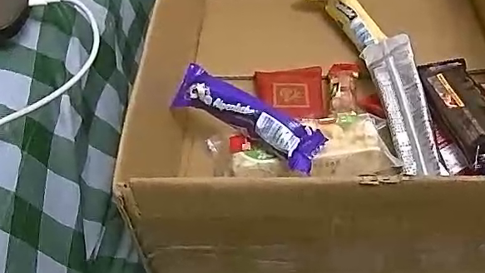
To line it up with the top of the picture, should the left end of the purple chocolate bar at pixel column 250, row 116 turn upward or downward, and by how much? Turn it 29 degrees down.
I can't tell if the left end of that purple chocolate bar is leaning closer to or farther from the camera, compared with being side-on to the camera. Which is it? Farther.
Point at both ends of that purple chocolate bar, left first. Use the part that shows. column 181, row 78 and column 319, row 154
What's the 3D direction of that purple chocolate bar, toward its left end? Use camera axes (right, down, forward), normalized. (-0.81, -0.47, 0.36)
